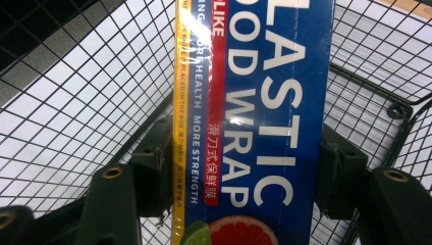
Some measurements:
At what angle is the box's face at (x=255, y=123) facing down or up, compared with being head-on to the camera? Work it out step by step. Normal (right, down, forward): (-0.01, 0.09, -1.00)
Result: 5° down
